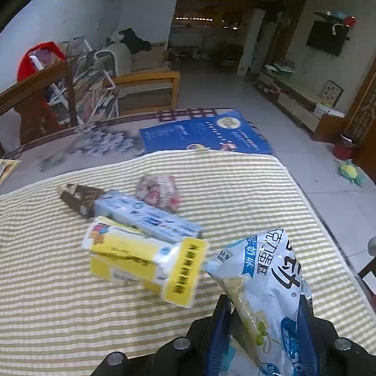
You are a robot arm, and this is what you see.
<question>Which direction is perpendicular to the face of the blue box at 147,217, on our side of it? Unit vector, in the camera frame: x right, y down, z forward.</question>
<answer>(0.11, -0.85, -0.51)</answer>
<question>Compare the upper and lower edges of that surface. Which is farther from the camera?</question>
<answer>Upper</answer>
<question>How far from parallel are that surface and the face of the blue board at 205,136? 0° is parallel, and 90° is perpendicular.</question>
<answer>12 degrees</answer>
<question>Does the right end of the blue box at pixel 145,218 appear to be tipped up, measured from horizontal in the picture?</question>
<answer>No</answer>
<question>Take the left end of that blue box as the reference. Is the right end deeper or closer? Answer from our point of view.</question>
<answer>Closer</answer>
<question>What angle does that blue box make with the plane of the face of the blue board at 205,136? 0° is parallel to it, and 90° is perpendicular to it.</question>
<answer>1 degree</answer>
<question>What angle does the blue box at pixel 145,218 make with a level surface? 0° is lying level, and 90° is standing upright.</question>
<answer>0 degrees</answer>
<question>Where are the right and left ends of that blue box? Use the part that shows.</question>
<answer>199,240 and 93,196</answer>
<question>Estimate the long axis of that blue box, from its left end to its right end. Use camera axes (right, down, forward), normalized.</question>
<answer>(0.88, 0.32, -0.36)</answer>
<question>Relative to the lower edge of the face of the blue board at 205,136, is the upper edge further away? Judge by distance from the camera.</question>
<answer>Yes</answer>
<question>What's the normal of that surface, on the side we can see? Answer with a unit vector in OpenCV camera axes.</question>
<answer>(0.01, -0.74, -0.67)</answer>
